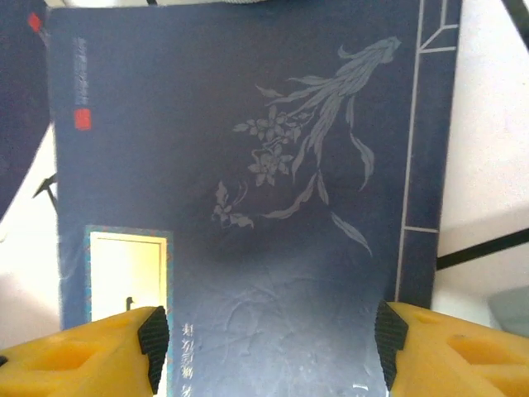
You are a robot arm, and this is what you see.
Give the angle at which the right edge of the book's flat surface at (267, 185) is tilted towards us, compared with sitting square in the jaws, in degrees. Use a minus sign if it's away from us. 12
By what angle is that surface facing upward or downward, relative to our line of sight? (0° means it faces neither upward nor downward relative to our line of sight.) 3° downward
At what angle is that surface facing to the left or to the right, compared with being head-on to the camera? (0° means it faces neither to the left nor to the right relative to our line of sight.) 12° to the left
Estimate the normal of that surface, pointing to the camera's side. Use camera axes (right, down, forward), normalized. x=-0.22, y=0.10, z=-0.97
